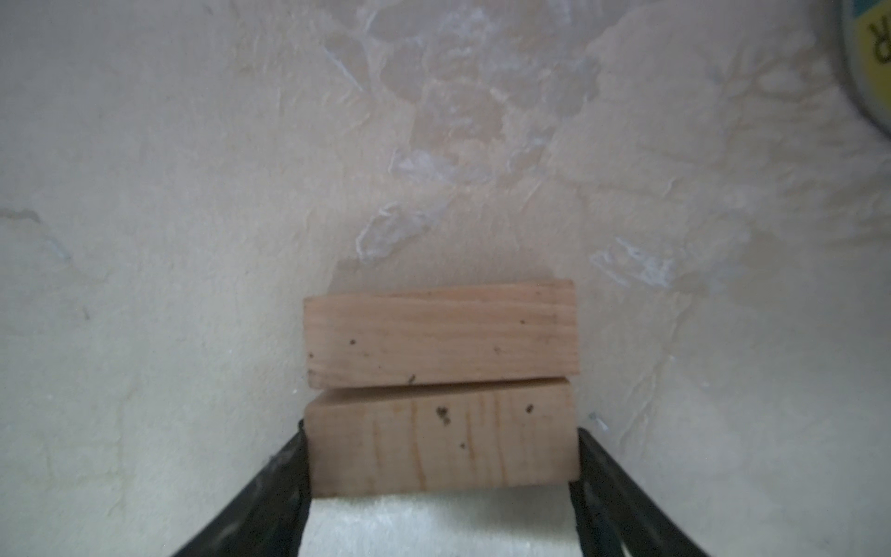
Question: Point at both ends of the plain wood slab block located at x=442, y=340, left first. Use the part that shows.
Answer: x=304, y=345 and x=581, y=335

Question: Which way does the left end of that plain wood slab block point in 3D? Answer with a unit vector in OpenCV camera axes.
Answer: (-1.00, 0.04, 0.05)

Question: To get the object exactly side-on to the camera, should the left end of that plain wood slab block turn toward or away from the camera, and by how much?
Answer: Turn it 4 degrees toward the camera

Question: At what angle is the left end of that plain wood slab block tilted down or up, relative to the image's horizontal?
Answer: 2 degrees down

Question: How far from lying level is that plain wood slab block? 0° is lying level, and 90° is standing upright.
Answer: 0 degrees

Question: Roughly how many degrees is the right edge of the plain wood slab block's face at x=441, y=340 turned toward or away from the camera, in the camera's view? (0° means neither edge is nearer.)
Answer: 4 degrees toward the camera

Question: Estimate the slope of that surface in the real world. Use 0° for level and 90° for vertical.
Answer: 0 degrees

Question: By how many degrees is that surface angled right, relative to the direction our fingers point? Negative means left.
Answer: -5

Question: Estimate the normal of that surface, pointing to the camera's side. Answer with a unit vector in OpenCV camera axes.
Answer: (-0.05, 0.01, -1.00)

